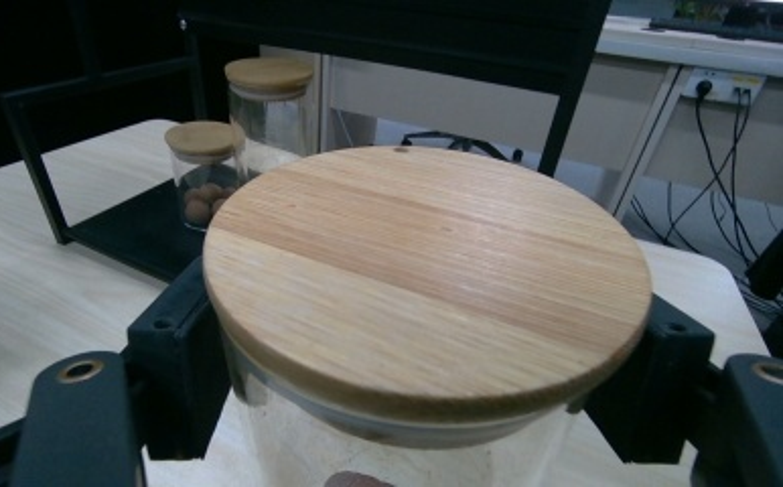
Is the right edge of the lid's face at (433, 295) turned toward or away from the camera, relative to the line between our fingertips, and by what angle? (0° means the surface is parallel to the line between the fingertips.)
1 degree away from the camera.
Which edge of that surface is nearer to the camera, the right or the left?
The left edge.
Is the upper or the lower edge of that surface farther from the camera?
The upper edge.
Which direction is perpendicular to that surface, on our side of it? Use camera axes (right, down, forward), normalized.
(0.07, -0.80, -0.60)
